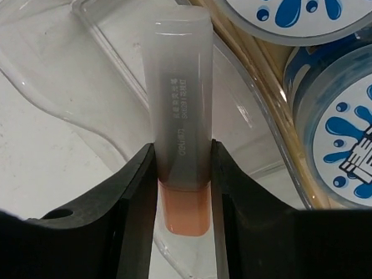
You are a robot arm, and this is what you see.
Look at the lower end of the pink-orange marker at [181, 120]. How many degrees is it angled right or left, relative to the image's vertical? 2° right
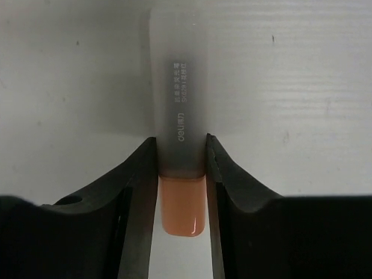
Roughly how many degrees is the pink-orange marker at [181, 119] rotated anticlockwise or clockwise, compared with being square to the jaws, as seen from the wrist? 2° clockwise
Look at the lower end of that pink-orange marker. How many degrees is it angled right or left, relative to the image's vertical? 0°
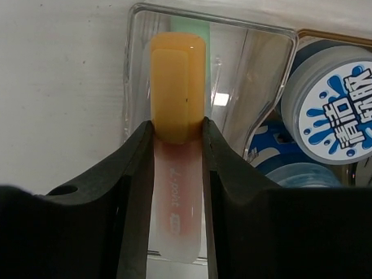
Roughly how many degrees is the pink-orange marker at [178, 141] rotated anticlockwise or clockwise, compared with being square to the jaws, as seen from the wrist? 2° clockwise
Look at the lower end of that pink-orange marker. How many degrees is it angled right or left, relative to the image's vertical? 0°
